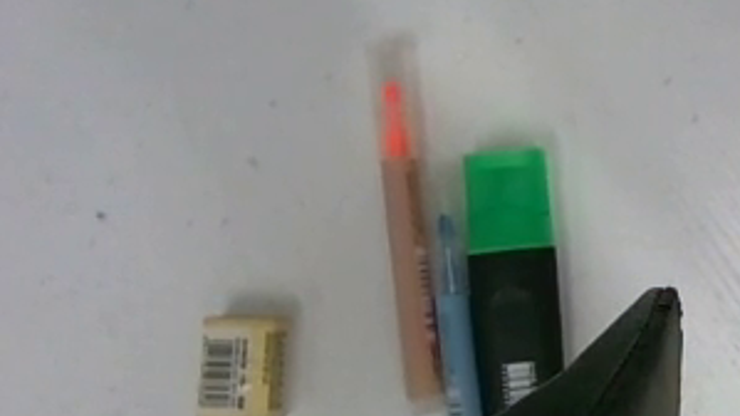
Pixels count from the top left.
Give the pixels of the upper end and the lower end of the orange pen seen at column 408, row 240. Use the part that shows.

column 391, row 82 and column 426, row 399

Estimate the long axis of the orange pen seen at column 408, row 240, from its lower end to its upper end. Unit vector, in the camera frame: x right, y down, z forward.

[-0.10, -0.99, 0.13]

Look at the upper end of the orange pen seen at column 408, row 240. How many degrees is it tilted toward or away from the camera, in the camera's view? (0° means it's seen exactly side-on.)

Away from the camera by 5 degrees.

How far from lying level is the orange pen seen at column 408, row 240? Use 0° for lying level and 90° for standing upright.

0 degrees.

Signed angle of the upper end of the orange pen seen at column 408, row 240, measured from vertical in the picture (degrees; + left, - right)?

6

